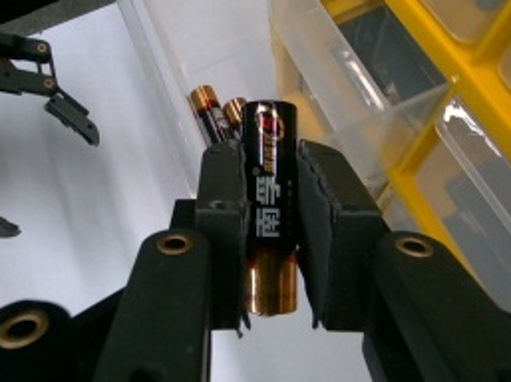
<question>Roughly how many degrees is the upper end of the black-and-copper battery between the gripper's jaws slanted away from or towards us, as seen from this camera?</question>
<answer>away from us by 5 deg</answer>
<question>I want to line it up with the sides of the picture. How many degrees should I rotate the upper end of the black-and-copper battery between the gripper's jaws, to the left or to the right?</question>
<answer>0 deg</answer>
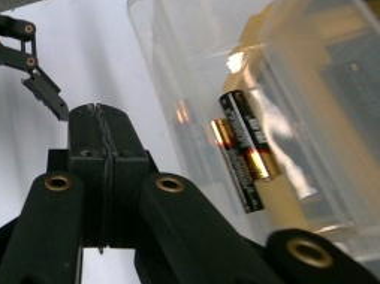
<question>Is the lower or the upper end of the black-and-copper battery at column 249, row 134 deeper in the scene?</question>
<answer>the upper end</answer>
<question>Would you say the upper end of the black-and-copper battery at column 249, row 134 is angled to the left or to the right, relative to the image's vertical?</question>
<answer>to the left</answer>
